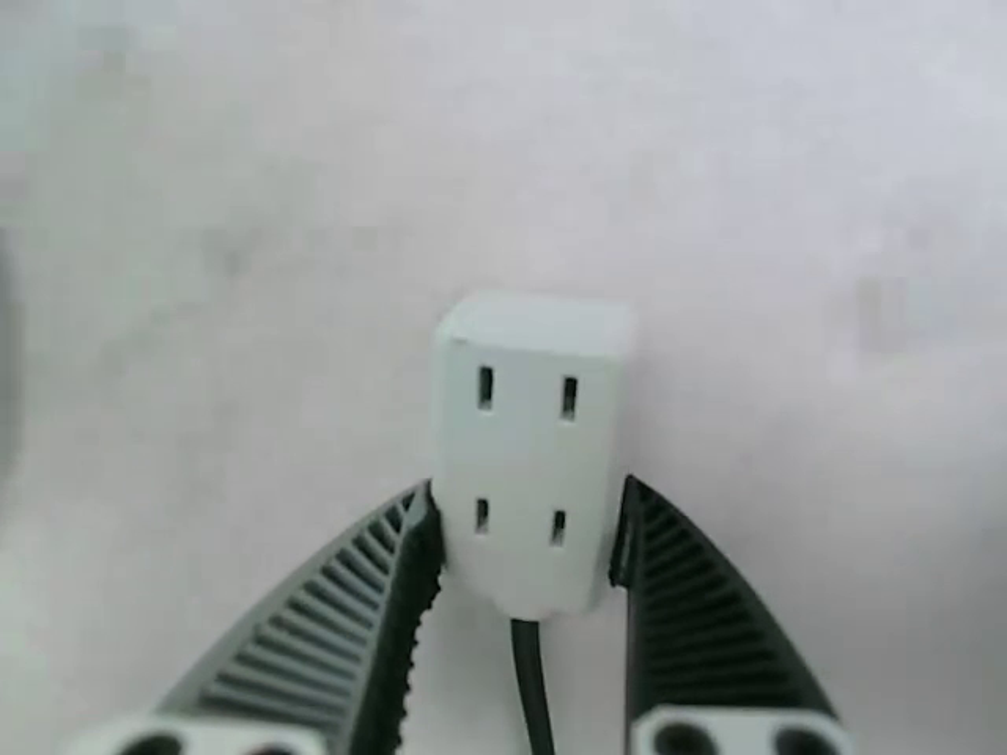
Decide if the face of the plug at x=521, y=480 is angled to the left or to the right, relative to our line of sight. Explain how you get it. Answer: Normal (right, down, forward): [-0.17, 0.39, -0.90]
Result: left
